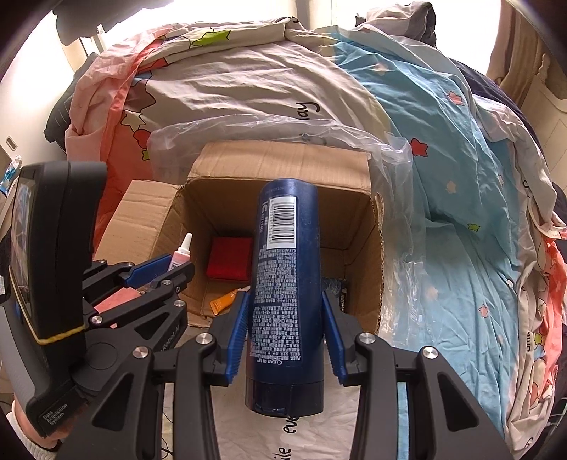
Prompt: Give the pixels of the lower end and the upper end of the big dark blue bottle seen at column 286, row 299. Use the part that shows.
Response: column 286, row 418 and column 285, row 178

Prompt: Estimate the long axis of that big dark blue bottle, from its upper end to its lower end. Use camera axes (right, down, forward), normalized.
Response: [0.00, 0.89, -0.45]

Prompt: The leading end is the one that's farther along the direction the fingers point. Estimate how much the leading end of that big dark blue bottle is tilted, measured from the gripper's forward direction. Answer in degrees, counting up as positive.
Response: 52

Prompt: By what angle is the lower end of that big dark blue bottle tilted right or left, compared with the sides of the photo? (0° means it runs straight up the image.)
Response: 0°

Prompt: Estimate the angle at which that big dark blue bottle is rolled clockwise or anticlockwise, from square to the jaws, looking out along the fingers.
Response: 0°

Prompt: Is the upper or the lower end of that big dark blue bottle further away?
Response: upper

